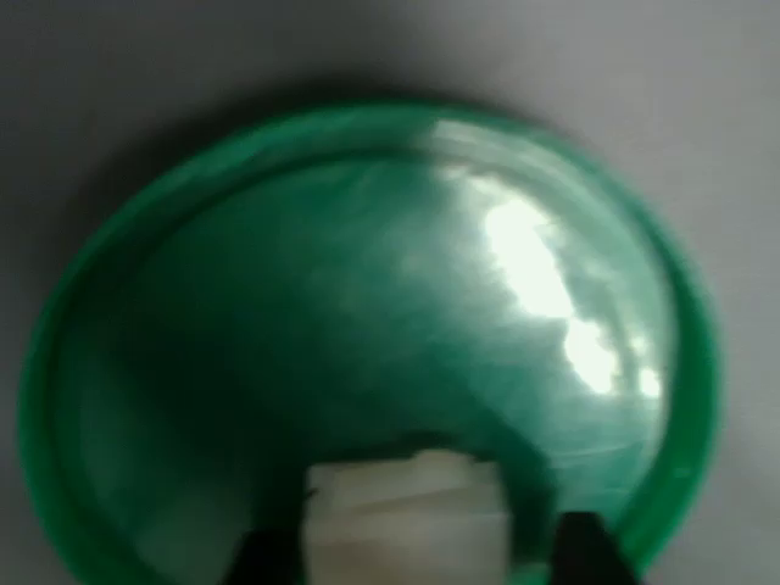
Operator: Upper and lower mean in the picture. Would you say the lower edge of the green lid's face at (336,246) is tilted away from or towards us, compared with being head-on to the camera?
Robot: Away
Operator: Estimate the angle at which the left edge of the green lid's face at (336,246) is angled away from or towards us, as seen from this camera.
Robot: Towards by 1°
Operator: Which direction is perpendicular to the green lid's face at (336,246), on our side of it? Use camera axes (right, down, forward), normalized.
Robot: (0.09, 0.40, -0.91)
